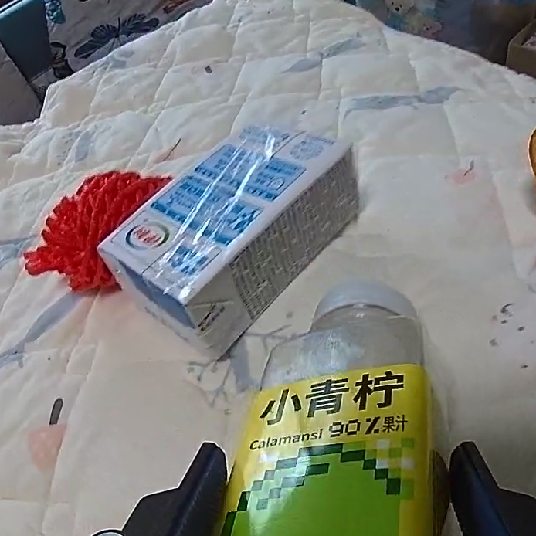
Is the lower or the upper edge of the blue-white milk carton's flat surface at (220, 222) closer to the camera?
Lower

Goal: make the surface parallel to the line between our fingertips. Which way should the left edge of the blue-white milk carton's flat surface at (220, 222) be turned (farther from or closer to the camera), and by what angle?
Turn it 7° closer to the camera

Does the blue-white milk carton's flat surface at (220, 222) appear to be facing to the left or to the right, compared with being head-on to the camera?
Left

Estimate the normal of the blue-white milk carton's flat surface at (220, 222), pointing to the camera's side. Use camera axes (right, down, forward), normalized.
(-0.22, -0.64, -0.74)

